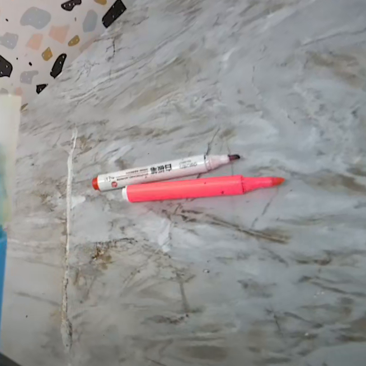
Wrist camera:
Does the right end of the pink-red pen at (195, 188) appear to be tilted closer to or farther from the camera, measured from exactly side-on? Closer
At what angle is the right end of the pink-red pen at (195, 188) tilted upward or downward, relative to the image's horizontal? Up by 5°
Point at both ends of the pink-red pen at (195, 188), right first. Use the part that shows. (284, 180) and (122, 195)
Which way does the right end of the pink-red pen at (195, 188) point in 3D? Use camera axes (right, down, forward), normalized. (0.98, -0.10, -0.20)
